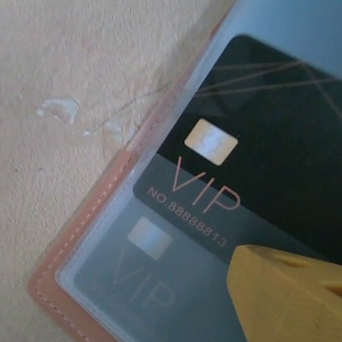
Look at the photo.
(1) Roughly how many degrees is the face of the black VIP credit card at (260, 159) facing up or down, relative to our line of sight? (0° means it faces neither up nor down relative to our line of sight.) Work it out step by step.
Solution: Normal (right, down, forward): (-0.04, -0.04, -1.00)
Result: Up by 4°
